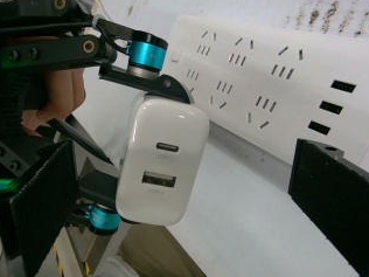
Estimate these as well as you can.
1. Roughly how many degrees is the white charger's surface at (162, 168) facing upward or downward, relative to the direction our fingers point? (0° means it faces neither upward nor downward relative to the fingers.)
2° upward
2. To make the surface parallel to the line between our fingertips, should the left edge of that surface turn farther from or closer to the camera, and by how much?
Turn it 1° farther from the camera
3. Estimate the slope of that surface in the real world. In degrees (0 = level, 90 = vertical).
55°
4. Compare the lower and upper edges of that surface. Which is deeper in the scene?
The lower edge
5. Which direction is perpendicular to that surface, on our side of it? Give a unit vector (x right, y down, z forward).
[0.13, 0.28, -0.95]
